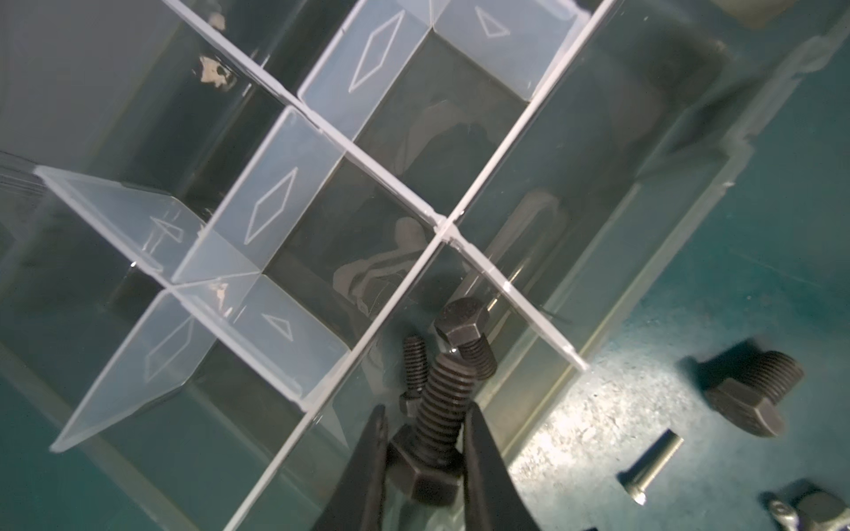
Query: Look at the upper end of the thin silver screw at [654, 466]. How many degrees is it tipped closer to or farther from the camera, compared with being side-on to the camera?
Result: Closer to the camera by 1 degree.
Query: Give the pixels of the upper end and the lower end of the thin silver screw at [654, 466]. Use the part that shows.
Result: [680, 436] and [629, 495]
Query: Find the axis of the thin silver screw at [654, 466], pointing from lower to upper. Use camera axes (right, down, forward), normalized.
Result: (0.65, -0.76, -0.04)
